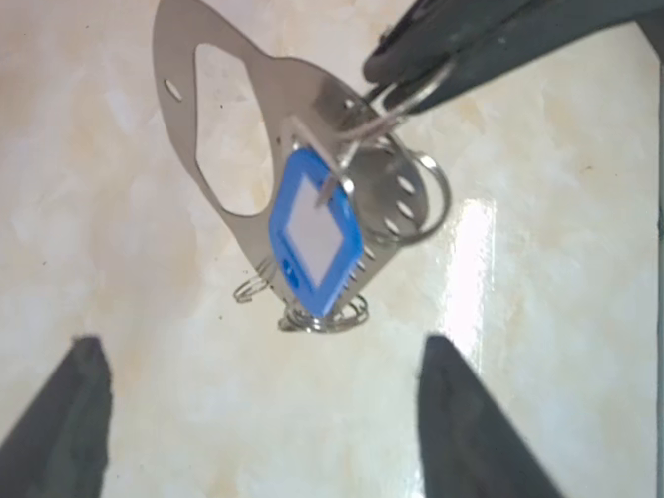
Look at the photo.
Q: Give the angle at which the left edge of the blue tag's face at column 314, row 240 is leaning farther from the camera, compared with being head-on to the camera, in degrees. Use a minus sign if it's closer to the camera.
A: 50
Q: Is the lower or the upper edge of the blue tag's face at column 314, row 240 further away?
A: the lower edge
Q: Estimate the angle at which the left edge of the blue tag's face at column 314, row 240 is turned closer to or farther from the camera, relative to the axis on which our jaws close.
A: farther from the camera by 53 deg
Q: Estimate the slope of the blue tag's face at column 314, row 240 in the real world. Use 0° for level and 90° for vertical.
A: 68 deg
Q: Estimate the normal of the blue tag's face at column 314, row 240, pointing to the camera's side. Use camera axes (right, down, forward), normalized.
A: x=-0.72, y=0.28, z=-0.64
